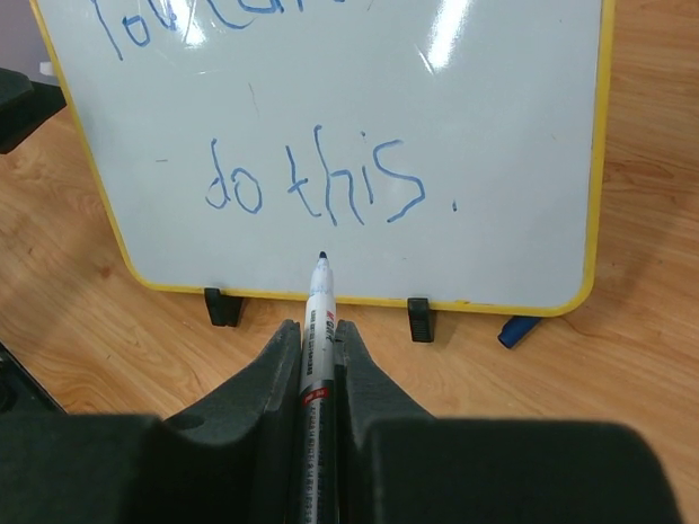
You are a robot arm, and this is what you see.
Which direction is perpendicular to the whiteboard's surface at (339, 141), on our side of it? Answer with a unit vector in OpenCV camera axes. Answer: [-0.33, 0.45, -0.83]
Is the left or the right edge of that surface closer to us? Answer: right
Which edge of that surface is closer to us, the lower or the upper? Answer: upper
